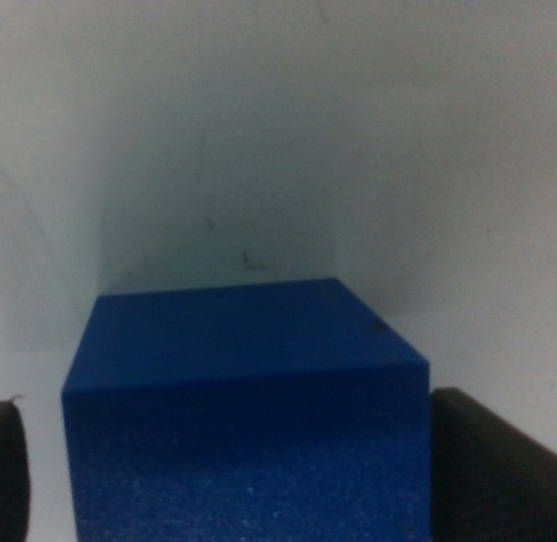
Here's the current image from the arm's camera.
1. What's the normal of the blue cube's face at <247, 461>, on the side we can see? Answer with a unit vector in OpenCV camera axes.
x=0.17, y=0.12, z=-0.98
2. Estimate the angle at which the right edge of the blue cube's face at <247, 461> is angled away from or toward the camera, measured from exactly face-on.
Away by 7°
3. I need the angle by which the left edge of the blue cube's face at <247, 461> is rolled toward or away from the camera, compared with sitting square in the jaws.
Toward by 4°
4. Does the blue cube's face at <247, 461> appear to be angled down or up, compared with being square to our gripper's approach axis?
Up
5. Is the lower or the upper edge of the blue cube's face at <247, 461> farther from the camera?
Lower
